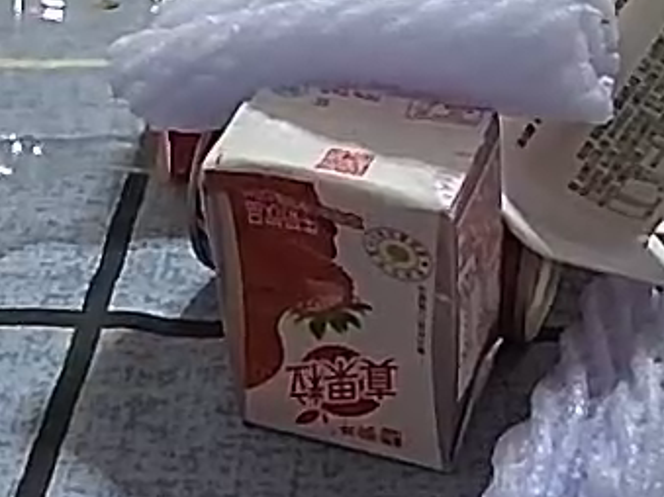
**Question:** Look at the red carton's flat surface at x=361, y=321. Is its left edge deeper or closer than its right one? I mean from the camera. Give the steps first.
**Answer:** Normal (right, down, forward): (-0.36, 0.57, -0.74)
Result: deeper

